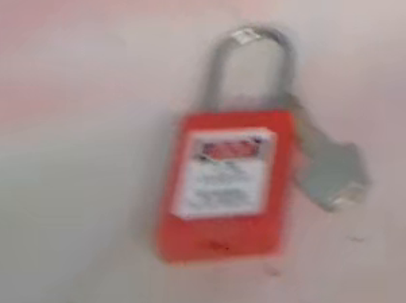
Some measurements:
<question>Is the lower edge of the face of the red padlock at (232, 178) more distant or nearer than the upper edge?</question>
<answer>nearer</answer>
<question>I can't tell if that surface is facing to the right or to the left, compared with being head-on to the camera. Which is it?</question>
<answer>left</answer>
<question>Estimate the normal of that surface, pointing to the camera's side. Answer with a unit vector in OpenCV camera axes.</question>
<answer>(-0.17, -0.50, -0.85)</answer>
